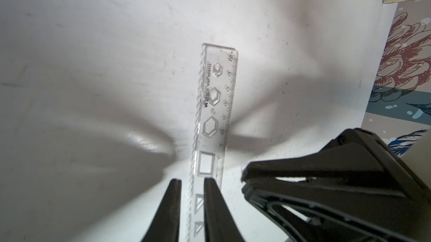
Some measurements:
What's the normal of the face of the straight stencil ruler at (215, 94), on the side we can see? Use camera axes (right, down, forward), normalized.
[0.65, 0.38, -0.66]
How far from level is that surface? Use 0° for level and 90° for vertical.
2 deg.
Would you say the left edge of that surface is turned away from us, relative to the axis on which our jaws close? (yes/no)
No.
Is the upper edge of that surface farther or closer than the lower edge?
Closer.
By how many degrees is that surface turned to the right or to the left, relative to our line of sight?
43 deg right.
